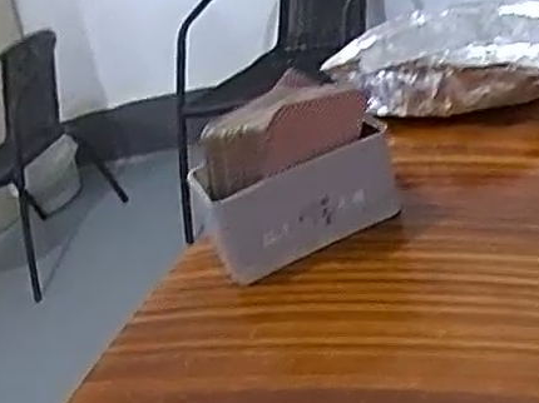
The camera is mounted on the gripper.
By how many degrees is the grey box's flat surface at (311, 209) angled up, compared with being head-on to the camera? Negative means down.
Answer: -20
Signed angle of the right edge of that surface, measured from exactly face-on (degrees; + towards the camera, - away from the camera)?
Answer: -22
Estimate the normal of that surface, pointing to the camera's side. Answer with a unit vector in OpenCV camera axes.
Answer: [0.31, 0.30, -0.90]
